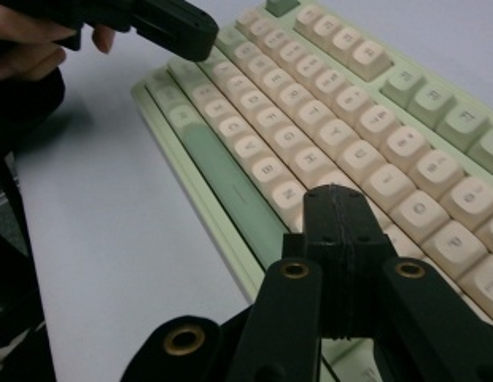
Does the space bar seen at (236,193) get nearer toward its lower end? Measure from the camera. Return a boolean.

True

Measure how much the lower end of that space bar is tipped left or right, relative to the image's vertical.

35 degrees right

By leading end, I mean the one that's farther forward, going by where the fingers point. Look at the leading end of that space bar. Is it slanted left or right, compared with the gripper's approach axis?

Left

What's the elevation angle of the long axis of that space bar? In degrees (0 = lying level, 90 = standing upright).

1 degree

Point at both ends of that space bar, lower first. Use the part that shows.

(281,257) and (189,127)

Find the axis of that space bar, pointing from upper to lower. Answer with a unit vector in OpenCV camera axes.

[0.47, 0.65, -0.60]

